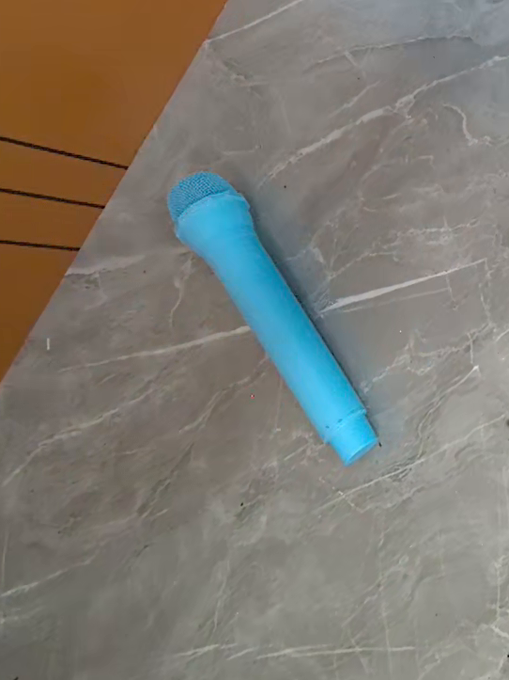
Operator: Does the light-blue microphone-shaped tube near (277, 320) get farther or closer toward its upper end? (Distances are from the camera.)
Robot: Farther.
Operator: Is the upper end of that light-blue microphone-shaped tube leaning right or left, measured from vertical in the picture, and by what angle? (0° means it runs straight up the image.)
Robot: 32° left.
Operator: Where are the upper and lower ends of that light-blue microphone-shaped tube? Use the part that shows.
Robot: (187, 177) and (362, 455)
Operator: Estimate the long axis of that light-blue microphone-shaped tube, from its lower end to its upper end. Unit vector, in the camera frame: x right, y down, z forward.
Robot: (-0.49, -0.79, 0.36)
